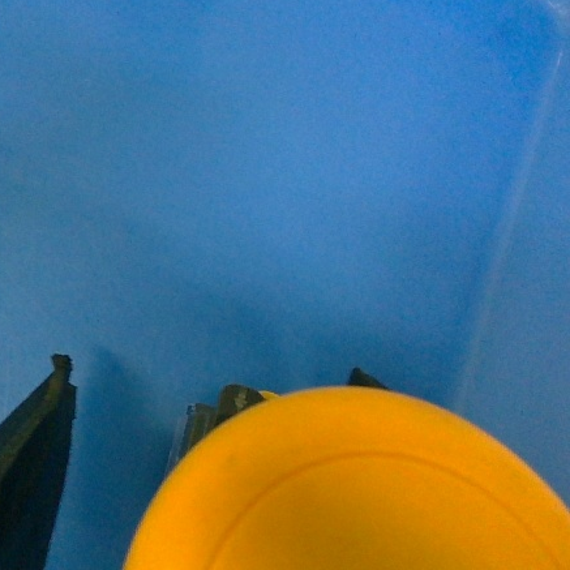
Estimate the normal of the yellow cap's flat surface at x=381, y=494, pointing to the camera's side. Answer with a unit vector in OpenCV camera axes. [0.22, -0.57, -0.79]
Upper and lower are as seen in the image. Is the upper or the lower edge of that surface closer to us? Lower
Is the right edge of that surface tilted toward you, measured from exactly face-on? No
